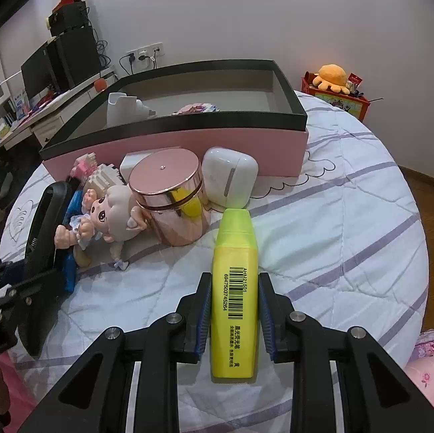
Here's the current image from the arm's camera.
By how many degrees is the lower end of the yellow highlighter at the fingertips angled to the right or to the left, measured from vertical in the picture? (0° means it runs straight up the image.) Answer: left by 2 deg
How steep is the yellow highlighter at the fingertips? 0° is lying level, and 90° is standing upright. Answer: 7 deg
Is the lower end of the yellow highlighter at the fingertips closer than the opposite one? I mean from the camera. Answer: yes
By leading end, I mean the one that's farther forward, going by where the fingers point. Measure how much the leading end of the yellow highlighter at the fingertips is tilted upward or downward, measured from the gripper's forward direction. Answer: up by 48 deg
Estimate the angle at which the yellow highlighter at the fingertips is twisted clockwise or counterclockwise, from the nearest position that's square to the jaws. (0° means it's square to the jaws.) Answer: CW by 3 deg
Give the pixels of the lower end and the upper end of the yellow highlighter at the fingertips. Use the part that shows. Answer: x=231, y=378 and x=238, y=209
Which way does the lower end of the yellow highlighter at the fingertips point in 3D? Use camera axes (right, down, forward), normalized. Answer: (-0.08, 0.86, -0.50)
